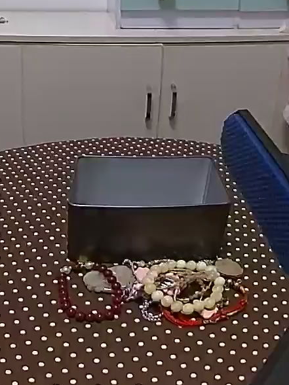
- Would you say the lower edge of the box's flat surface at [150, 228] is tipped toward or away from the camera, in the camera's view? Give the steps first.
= Normal (right, down, forward): (0.08, 0.53, -0.84)
Result: Away.
